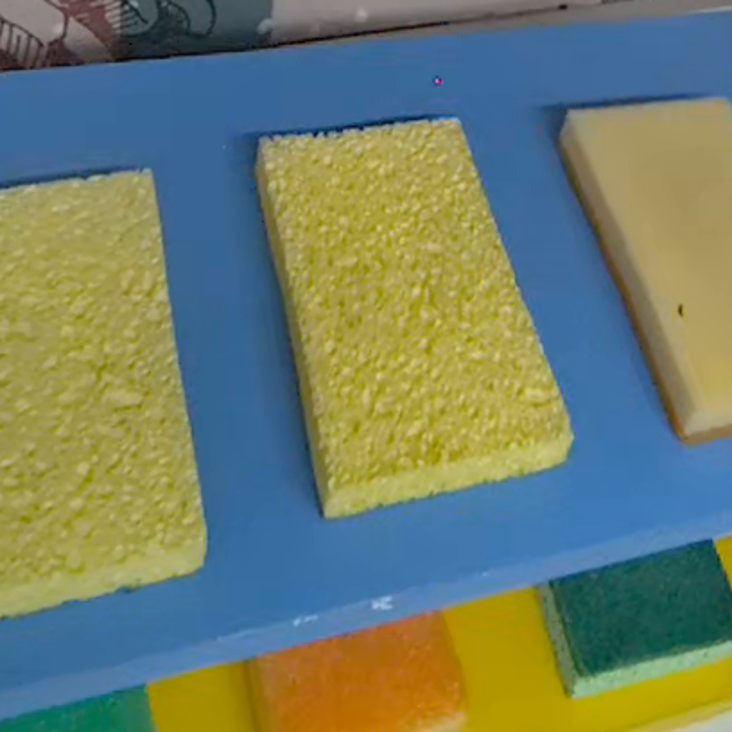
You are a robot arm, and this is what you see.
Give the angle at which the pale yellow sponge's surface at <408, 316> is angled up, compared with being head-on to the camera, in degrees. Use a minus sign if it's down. 36
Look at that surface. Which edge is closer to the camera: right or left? the left edge
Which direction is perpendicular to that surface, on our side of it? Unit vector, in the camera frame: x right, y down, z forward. x=0.13, y=-0.55, z=-0.82
